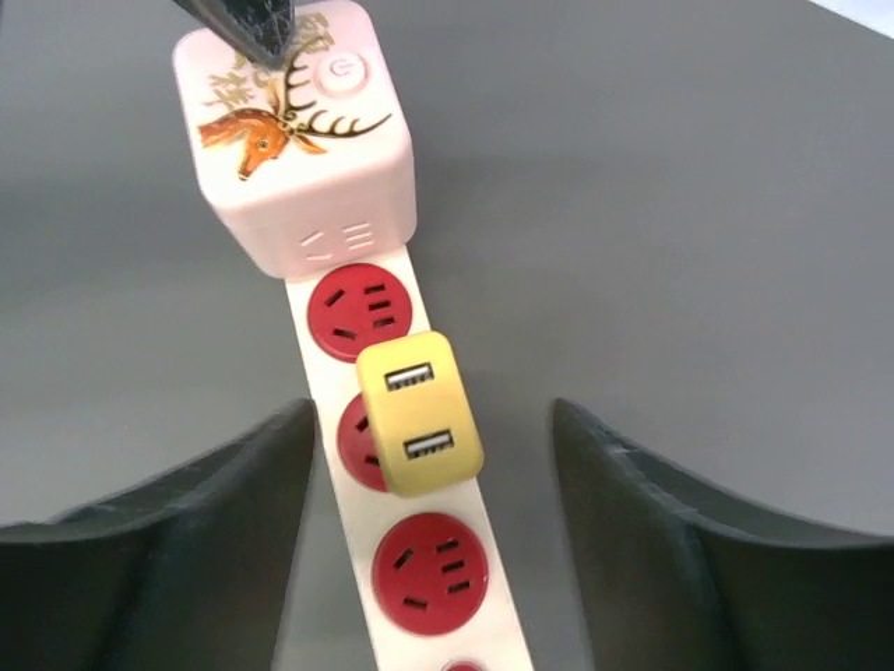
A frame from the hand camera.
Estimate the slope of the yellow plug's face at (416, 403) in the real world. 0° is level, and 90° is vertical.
4°
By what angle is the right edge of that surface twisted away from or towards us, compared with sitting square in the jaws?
Away from us by 1°
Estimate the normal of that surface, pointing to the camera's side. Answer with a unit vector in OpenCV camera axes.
x=0.04, y=-0.24, z=-0.97
